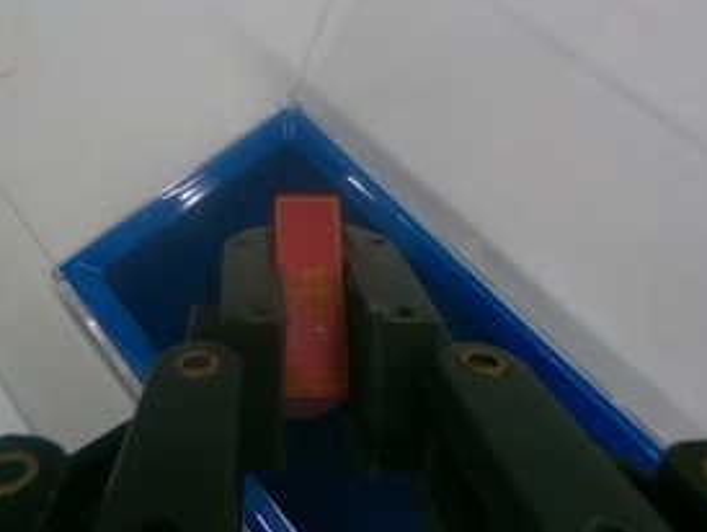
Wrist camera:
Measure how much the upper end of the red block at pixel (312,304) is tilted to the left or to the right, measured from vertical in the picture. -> 4° left.
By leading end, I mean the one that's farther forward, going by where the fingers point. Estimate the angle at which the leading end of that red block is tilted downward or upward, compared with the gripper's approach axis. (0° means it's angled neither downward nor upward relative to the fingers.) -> 45° up.
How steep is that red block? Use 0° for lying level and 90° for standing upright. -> 3°.
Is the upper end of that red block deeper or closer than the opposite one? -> Deeper.
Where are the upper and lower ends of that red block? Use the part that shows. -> (305,196) and (319,417)
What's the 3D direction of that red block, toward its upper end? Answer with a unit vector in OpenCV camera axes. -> (-0.09, -0.91, 0.40)
